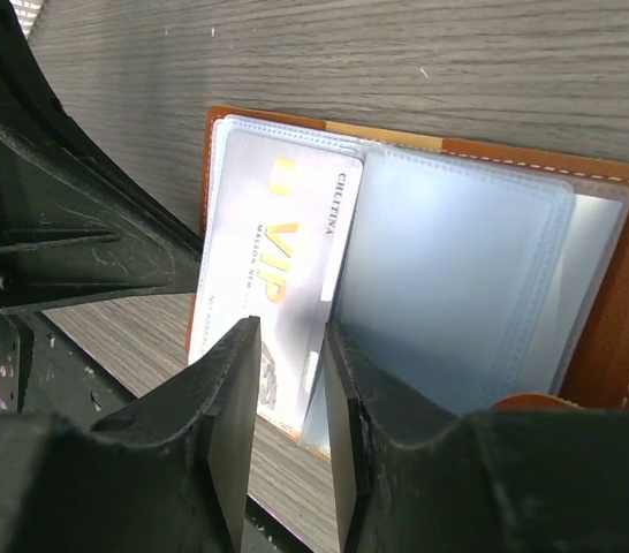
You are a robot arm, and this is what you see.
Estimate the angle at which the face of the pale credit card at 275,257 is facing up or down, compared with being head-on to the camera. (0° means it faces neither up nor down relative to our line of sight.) 2 degrees down
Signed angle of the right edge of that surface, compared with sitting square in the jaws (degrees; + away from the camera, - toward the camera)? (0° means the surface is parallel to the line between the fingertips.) -41
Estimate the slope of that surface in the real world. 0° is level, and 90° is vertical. 3 degrees
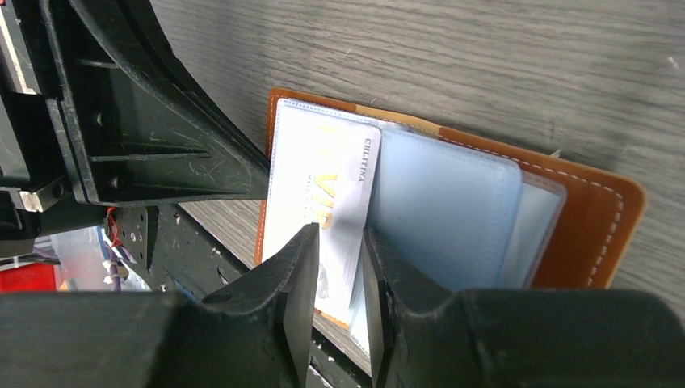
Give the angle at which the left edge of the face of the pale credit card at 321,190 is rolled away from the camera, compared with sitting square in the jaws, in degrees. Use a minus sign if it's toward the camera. 33
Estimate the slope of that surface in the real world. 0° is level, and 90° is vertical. 6 degrees
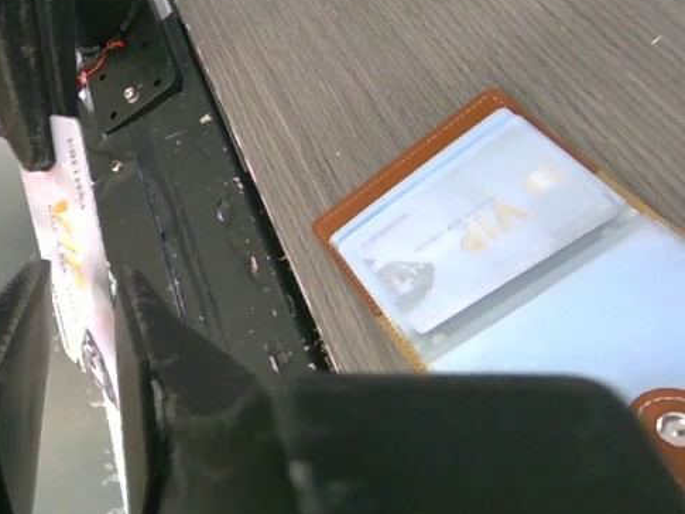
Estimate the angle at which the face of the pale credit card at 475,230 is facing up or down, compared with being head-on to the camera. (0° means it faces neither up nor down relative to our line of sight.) 18 degrees up
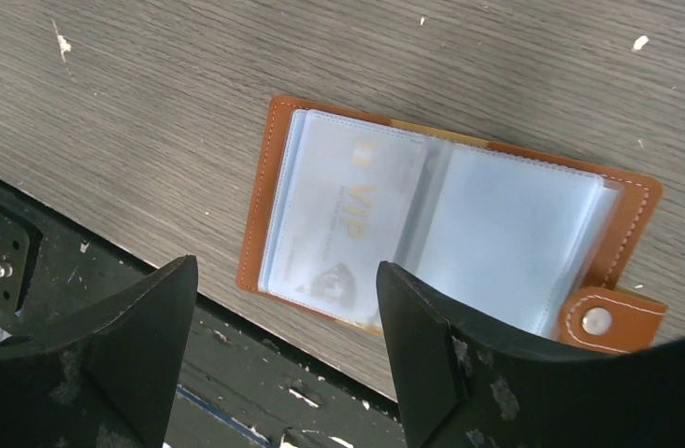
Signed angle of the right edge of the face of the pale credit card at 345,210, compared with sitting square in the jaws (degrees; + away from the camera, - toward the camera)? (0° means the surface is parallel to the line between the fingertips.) -18
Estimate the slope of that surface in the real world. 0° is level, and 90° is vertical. 0 degrees
